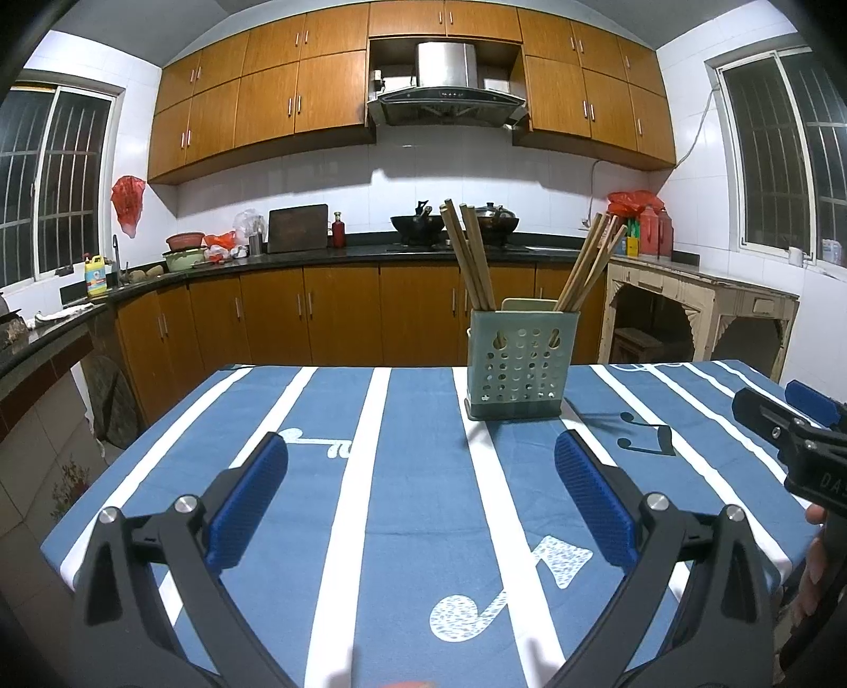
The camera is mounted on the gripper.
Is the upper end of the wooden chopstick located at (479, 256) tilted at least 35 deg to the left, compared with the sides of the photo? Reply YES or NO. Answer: NO
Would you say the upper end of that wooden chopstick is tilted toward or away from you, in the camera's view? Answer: toward
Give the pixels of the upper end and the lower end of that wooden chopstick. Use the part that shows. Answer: (465, 203) and (491, 310)
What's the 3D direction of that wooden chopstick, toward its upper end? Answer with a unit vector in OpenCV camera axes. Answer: (-0.29, -0.73, -0.61)
